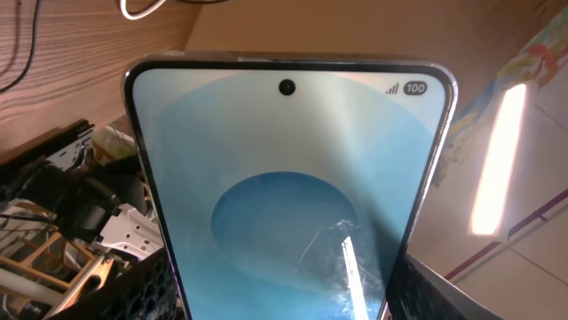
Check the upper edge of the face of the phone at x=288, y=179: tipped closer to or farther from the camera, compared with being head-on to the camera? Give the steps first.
Normal (right, down, forward): [-0.01, 0.46, -0.89]
Result: Closer

